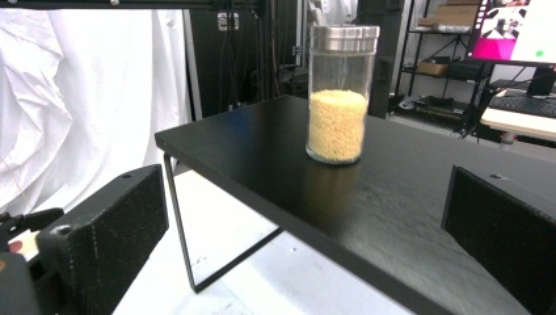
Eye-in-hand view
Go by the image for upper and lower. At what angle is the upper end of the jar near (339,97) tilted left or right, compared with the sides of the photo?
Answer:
4 degrees right
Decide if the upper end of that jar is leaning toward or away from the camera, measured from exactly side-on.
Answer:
Toward the camera
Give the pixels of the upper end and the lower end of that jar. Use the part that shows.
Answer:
(345,25) and (334,163)
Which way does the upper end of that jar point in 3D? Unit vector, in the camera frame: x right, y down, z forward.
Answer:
[-0.02, -0.89, -0.46]
